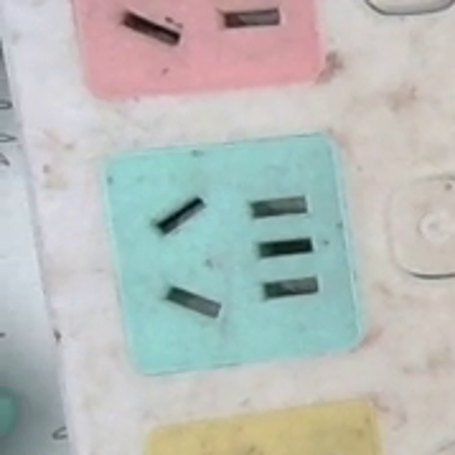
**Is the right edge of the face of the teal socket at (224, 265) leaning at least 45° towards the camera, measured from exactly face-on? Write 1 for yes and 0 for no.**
0

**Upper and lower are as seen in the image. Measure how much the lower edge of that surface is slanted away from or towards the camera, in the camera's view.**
0°

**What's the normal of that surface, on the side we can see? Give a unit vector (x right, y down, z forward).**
[-0.35, -0.04, -0.93]

